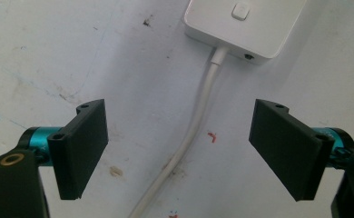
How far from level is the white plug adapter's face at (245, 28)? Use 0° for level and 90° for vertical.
1 deg
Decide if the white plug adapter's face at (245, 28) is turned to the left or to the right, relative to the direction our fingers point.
left
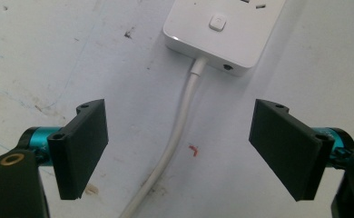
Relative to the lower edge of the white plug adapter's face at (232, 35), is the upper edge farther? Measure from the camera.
yes
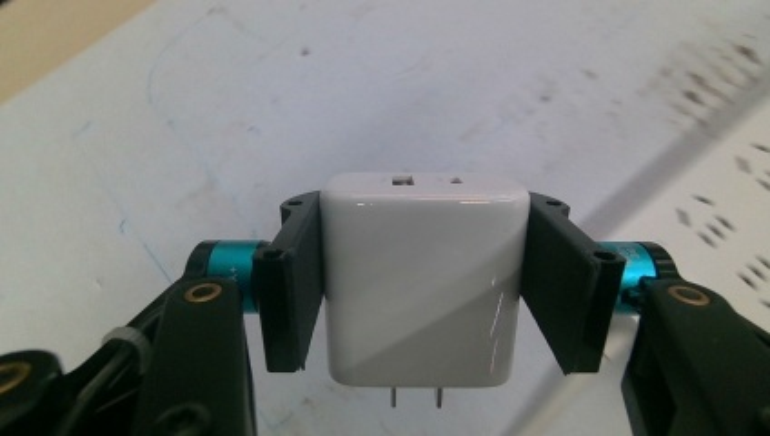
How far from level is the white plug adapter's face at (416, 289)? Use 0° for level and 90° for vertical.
29 deg
